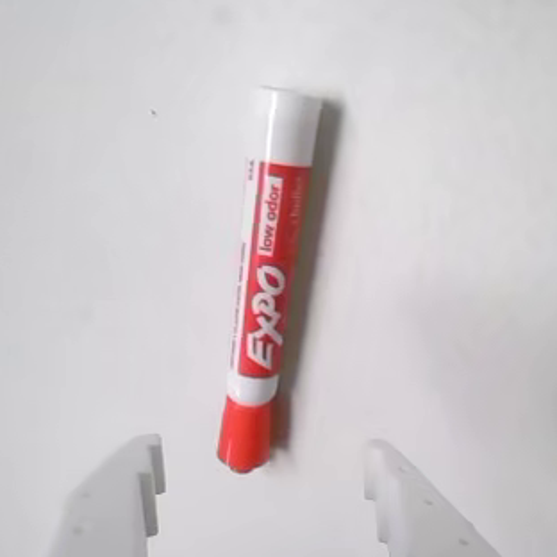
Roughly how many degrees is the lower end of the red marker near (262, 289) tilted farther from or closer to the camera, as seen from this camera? 21° farther
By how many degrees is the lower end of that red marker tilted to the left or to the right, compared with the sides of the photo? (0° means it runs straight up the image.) 8° left
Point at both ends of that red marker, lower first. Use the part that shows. (237, 472) and (289, 91)
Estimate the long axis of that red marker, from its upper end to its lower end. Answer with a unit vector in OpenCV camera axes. (-0.15, 0.94, 0.31)
